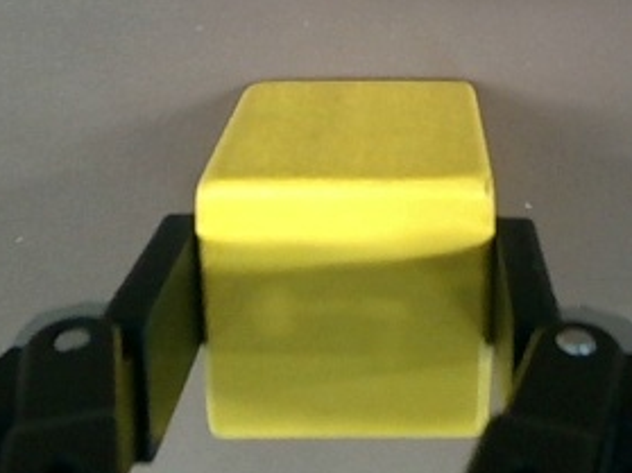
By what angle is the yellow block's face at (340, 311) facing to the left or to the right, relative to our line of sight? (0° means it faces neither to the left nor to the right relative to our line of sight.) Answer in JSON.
{"direction": "left", "degrees": 3}
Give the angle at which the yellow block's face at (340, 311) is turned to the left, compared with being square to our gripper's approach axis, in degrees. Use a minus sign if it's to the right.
-1
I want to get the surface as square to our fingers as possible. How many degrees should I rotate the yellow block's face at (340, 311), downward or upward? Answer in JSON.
{"turn": "up", "degrees": 4}
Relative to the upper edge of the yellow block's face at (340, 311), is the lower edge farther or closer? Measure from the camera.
farther
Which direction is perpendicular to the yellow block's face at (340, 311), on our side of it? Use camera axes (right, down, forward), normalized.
[-0.07, 0.49, -0.87]
